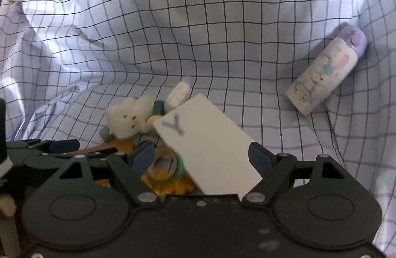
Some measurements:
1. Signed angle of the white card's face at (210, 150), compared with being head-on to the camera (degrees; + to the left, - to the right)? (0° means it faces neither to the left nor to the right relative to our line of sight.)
5
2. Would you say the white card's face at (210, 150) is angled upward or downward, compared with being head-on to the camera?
Up.
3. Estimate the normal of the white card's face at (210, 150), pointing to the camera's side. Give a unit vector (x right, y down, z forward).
(-0.14, -0.54, -0.83)
